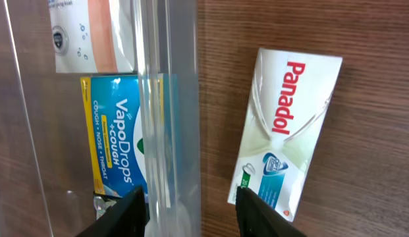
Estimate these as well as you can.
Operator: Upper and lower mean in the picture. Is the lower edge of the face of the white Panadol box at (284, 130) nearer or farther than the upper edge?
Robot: farther
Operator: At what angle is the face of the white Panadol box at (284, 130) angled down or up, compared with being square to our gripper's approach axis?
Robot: 12° up
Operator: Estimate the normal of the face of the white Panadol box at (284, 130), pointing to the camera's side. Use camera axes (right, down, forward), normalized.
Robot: x=-0.26, y=0.21, z=-0.94
